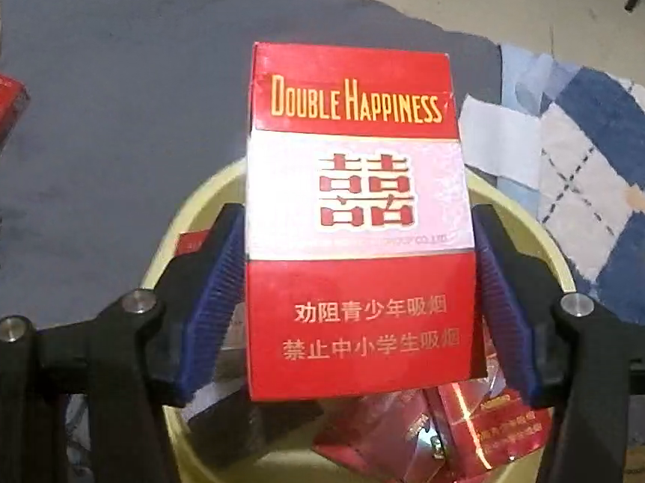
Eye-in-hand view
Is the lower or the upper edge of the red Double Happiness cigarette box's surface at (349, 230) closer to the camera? Lower.
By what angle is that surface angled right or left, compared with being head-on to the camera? Right by 10°.
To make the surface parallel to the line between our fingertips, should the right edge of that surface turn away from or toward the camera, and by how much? Turn it toward the camera by 9°.
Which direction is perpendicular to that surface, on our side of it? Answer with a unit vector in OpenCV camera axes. x=0.12, y=-0.17, z=-0.98
